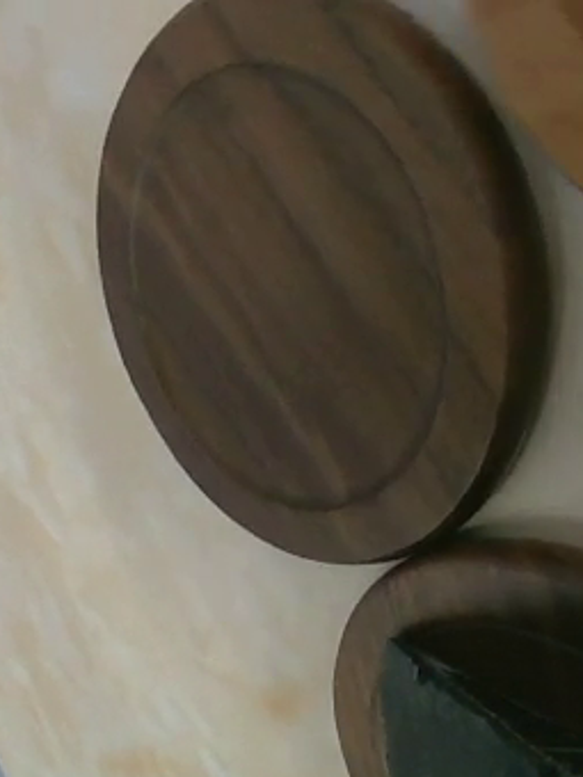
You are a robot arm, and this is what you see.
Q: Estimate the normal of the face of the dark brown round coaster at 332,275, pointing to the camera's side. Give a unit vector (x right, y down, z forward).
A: (-0.69, 0.28, -0.67)
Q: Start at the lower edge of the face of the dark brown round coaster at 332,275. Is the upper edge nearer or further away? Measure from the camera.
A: Nearer
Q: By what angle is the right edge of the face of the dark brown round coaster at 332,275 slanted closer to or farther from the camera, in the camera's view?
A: 42 degrees closer
